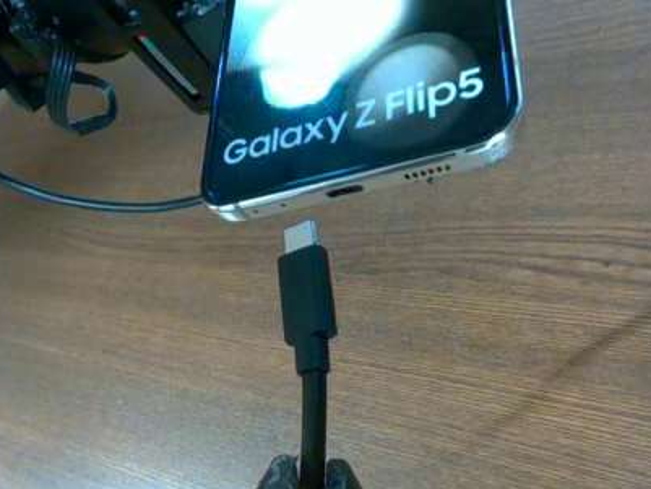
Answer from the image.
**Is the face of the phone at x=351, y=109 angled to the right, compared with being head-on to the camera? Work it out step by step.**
Normal (right, down, forward): x=-0.42, y=-0.34, z=-0.84
Result: No.

